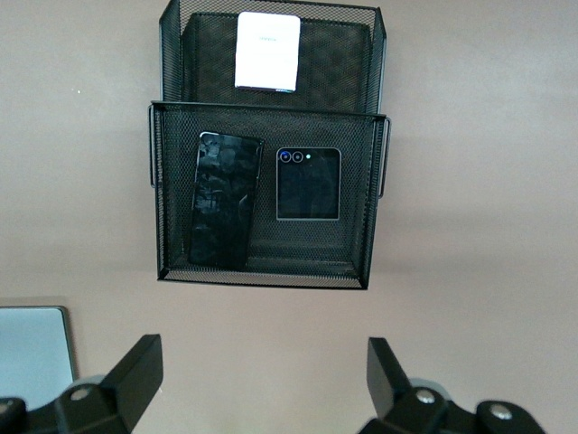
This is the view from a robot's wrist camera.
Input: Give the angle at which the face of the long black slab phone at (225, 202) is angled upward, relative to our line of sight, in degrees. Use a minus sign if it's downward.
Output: -9
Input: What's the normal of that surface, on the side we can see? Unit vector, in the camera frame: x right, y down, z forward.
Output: (-0.03, 0.20, -0.98)
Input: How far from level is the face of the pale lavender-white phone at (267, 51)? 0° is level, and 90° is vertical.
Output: 9°
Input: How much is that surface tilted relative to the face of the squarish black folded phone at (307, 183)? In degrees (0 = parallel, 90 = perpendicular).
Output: 11°
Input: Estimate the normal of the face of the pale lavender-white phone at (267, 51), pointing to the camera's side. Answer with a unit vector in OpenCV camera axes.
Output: (0.03, 0.36, -0.93)
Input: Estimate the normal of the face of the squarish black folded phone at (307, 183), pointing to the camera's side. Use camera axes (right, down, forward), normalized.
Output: (-0.01, 0.18, -0.98)
